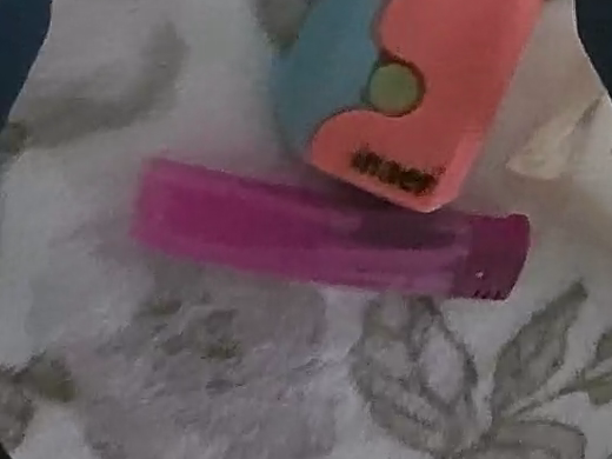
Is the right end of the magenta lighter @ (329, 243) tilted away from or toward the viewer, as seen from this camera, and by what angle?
away by 13°
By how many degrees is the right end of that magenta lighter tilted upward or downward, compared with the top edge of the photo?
down by 10°
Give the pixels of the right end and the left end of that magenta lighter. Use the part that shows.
(528, 264) and (134, 198)
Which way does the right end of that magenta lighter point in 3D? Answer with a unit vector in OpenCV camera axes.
[0.97, 0.20, 0.17]
